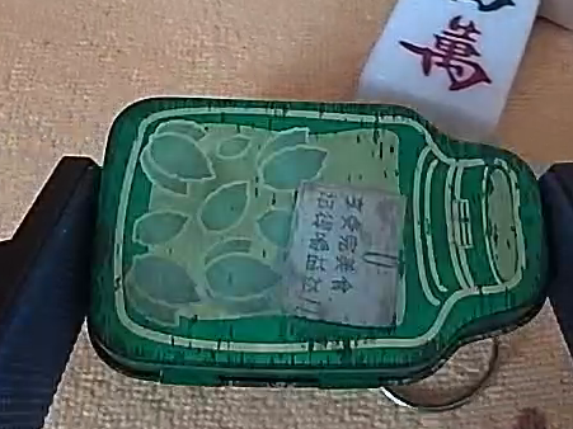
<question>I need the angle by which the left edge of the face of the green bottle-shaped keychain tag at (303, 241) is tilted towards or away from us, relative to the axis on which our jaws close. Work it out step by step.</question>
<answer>Normal (right, down, forward): [0.01, -0.34, -0.94]
Line between the fingertips: [1.00, 0.01, -0.03]
Result: towards us by 2 deg</answer>
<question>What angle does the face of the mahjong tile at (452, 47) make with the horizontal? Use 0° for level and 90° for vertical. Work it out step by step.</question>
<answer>Normal (right, down, forward): [0.05, -0.41, -0.91]
Up: [0.05, -0.42, -0.91]
Result: 0 deg</answer>
